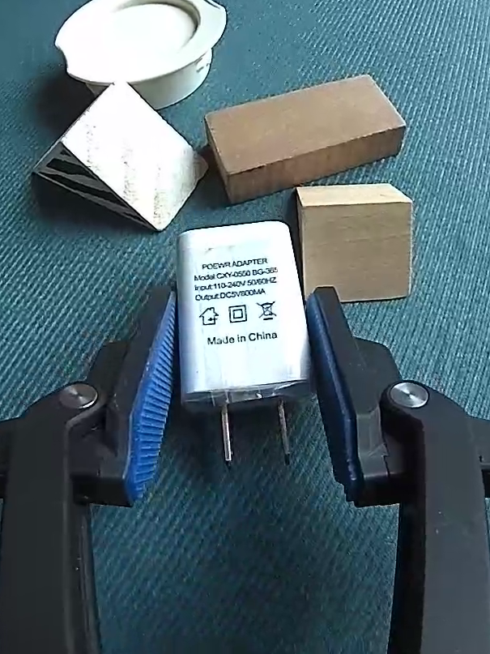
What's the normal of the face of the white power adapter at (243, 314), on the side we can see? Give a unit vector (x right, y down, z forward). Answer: x=-0.06, y=-0.38, z=-0.92
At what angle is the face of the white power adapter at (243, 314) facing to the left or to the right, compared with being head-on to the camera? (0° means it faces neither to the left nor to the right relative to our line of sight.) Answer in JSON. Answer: {"direction": "left", "degrees": 4}
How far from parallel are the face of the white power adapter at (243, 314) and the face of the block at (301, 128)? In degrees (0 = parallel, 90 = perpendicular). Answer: 3°
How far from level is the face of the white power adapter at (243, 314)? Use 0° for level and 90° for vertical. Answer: 2°
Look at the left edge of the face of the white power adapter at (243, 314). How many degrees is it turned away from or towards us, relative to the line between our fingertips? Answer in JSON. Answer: {"direction": "away", "degrees": 3}
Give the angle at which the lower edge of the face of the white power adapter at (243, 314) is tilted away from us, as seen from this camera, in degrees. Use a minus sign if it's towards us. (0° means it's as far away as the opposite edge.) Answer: -24
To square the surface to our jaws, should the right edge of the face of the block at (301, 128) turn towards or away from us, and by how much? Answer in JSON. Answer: {"turn": "away", "degrees": 4}
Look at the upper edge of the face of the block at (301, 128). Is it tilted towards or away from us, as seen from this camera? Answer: away
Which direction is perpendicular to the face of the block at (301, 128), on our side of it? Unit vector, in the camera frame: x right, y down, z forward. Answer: x=-0.07, y=-0.34, z=-0.94
